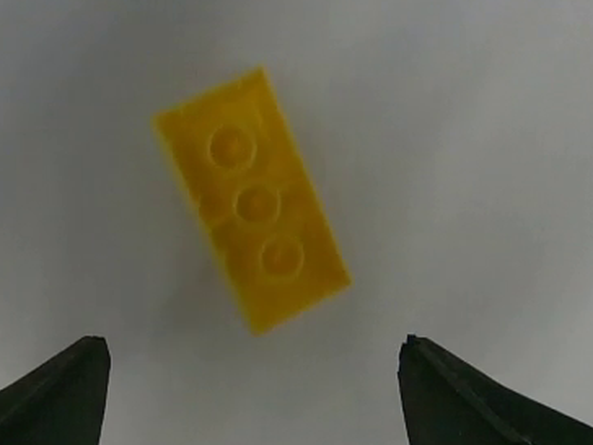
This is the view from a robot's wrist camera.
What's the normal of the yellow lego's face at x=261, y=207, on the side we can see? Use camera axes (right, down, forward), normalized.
[0.29, 0.13, -0.95]
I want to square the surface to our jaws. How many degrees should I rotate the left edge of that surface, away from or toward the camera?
Turn it away from the camera by 13 deg
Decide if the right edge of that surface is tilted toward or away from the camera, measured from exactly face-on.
Away from the camera
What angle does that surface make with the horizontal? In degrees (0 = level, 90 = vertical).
2 deg
